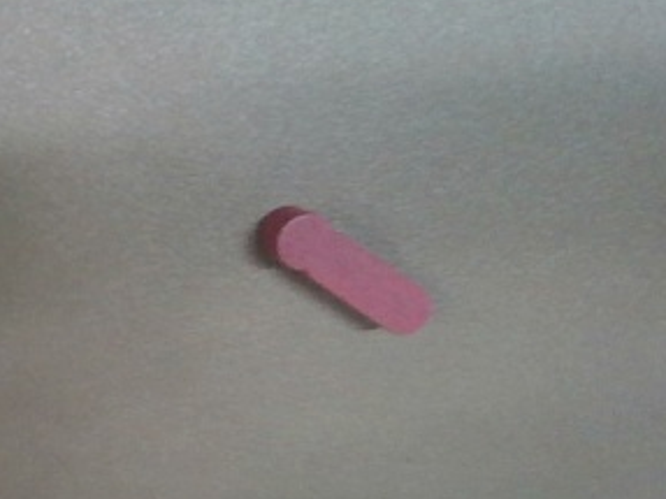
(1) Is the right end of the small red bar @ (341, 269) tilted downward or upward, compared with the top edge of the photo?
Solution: Down.
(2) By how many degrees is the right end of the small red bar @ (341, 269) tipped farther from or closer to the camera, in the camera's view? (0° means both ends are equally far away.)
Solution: Farther by 27 degrees.
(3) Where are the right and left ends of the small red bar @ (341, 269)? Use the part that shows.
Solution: (425, 325) and (263, 218)
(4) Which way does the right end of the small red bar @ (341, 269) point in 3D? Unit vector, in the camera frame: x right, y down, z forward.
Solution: x=0.73, y=0.52, z=0.44
